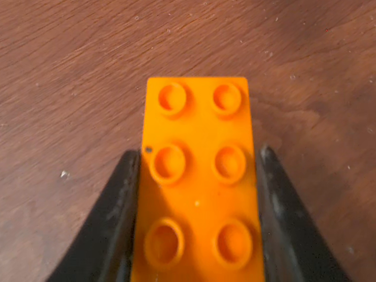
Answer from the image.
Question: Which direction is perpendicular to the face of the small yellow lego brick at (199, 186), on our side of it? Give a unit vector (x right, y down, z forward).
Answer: x=-0.02, y=-0.25, z=-0.97

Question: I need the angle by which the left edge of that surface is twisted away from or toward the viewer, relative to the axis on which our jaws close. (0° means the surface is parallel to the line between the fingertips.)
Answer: Toward by 1°

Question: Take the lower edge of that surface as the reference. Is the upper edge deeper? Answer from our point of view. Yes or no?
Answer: Yes

